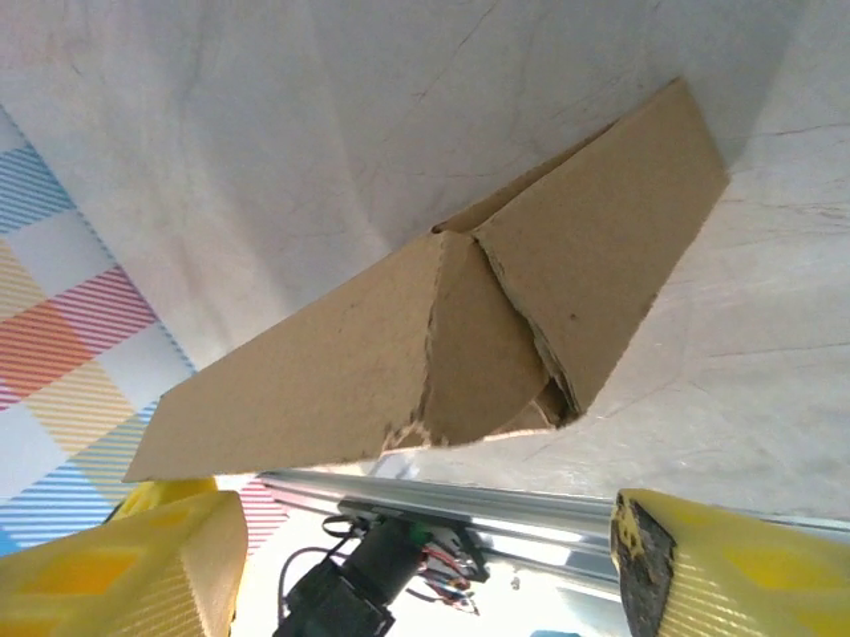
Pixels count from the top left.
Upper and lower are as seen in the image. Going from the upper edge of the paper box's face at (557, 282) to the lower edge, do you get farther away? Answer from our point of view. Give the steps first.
Normal (right, down, forward): (0.59, -0.22, -0.77)
Result: No

